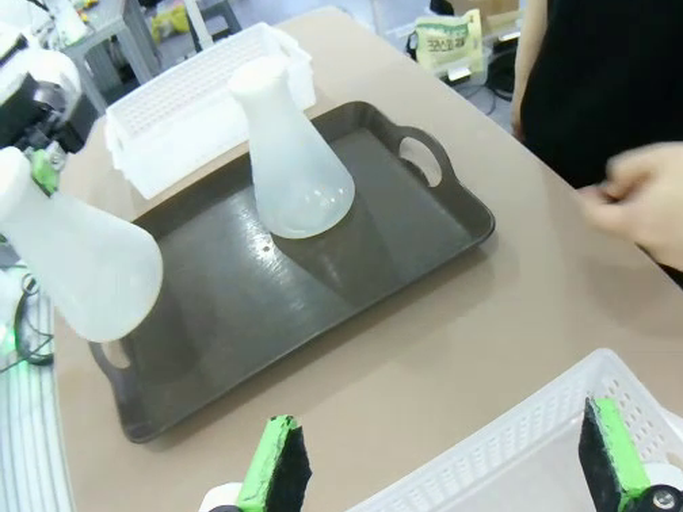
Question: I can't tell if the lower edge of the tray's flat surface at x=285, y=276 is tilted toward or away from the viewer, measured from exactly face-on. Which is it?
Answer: Toward the viewer

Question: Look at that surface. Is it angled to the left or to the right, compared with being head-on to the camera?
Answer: To the left

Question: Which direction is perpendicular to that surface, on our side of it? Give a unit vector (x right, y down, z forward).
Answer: x=-0.27, y=-0.61, z=-0.75

